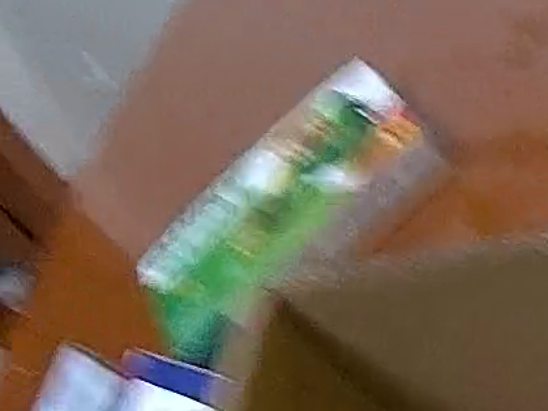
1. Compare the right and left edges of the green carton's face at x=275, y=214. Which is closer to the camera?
right
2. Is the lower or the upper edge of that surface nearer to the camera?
lower
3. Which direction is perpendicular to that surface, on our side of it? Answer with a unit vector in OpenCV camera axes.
x=-0.58, y=-0.60, z=-0.56
